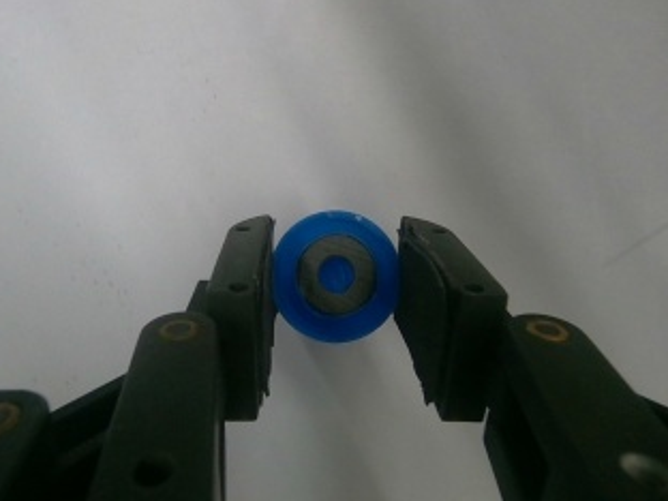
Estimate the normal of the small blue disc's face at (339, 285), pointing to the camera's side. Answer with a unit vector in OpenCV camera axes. (0.06, 0.07, -1.00)
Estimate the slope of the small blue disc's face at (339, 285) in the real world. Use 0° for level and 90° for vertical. 8 degrees.
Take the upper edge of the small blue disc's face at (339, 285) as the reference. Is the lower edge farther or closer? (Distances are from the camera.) Farther.
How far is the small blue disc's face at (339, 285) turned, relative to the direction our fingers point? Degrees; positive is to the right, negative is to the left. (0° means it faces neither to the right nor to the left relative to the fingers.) -1
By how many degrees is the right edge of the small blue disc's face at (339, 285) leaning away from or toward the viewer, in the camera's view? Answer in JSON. {"direction": "away", "degrees": 4}
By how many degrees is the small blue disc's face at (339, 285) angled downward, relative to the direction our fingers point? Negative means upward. -14
